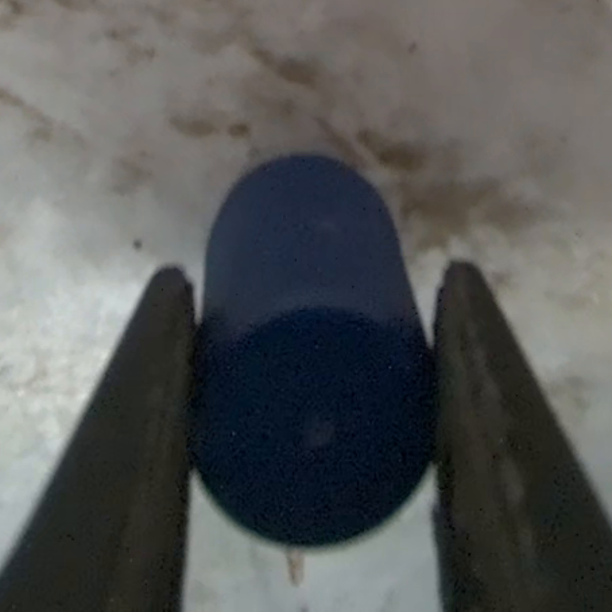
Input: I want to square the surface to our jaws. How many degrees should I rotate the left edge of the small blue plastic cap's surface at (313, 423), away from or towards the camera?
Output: Turn it 2 deg away from the camera
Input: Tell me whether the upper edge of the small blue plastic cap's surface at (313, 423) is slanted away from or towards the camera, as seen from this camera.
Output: Towards the camera
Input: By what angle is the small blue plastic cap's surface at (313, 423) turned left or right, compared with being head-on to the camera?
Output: 4 deg right
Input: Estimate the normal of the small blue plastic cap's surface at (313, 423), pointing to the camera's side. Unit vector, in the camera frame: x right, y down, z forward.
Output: (0.04, 0.52, -0.85)
